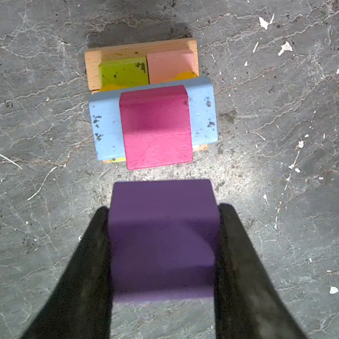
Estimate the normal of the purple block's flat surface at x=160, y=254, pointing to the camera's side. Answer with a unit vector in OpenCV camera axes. x=0.06, y=0.41, z=-0.91
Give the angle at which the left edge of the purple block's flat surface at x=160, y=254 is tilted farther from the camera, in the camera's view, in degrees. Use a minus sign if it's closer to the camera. -3
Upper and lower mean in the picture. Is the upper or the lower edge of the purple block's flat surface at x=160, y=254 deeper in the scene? The lower edge.
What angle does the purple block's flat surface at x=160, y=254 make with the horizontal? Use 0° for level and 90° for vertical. 5 degrees.
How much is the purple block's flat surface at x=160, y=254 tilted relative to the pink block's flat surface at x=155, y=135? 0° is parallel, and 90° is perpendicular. 4 degrees.
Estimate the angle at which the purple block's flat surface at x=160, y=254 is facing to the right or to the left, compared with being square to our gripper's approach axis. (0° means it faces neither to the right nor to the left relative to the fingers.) To the right by 3 degrees.
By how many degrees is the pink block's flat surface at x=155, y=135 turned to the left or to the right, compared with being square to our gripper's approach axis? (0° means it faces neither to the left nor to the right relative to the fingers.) To the right by 3 degrees.
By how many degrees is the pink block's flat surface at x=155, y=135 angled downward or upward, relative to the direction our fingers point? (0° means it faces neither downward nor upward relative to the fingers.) Upward by 18 degrees.
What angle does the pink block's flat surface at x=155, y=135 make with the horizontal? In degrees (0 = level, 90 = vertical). 1 degree.
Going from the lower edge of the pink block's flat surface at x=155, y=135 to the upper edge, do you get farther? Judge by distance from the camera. No.
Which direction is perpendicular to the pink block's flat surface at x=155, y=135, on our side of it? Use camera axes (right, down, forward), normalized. x=0.07, y=0.47, z=-0.88
